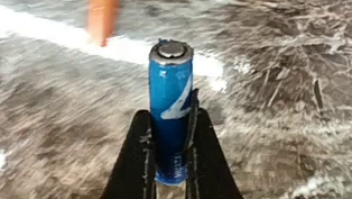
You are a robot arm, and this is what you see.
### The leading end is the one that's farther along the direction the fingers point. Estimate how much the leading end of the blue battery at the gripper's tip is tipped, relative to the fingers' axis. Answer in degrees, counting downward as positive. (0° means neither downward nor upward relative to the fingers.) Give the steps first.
Ends: upper (172, 41); lower (169, 184)
Axis, lower to upper (right, down, forward): (0.02, -0.83, -0.56)
Fingers: (-0.01, -0.77, 0.63)
Result: -74

